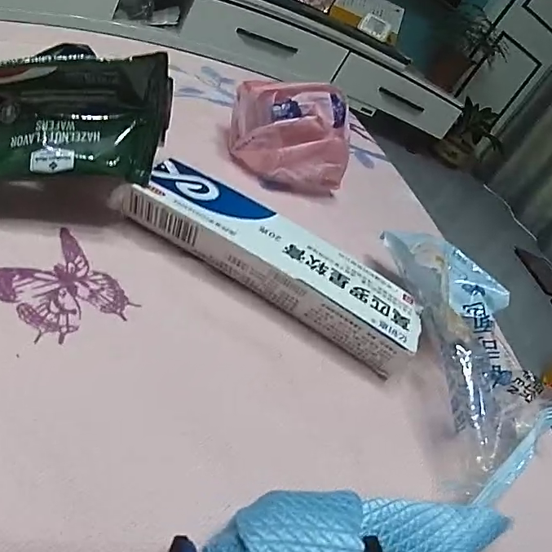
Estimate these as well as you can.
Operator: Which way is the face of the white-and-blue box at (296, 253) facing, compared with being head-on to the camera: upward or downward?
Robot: upward
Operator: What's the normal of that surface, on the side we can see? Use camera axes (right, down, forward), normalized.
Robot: [0.40, -0.73, -0.56]
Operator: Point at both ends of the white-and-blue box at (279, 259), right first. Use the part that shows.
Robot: (417, 349) and (135, 178)
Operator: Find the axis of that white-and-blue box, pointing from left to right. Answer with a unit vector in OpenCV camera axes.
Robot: [0.85, 0.53, -0.07]
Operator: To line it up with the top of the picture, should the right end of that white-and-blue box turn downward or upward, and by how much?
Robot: turn it upward by 31 deg
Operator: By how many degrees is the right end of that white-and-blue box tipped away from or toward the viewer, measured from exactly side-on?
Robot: toward the viewer by 5 deg
